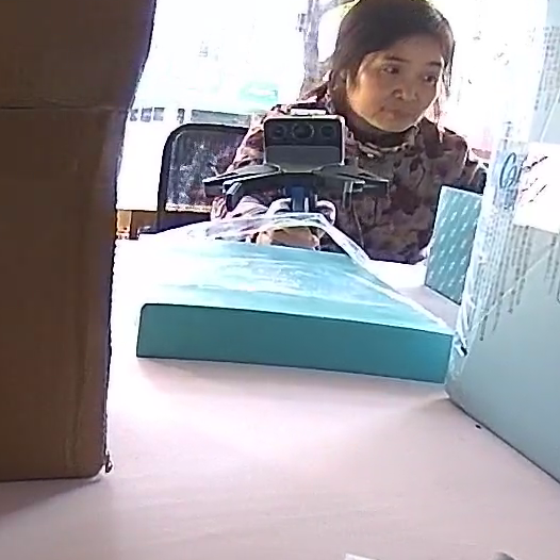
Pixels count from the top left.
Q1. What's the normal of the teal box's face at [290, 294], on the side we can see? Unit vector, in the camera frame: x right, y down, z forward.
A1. x=0.13, y=-0.97, z=-0.19

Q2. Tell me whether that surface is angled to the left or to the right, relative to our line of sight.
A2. To the right

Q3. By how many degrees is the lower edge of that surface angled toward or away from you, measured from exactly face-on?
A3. 78 degrees toward me

